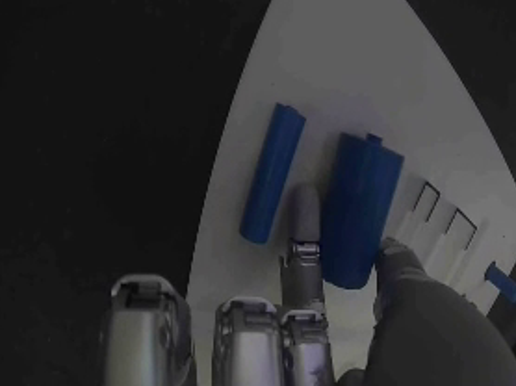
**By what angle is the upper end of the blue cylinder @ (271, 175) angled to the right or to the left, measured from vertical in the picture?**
right by 16 deg

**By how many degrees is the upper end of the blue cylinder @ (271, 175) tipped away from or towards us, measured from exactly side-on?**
towards by 10 deg

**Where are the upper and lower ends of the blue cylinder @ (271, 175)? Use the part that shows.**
(291, 108) and (253, 242)

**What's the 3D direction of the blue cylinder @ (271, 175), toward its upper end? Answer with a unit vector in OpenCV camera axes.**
[0.29, -0.93, -0.23]

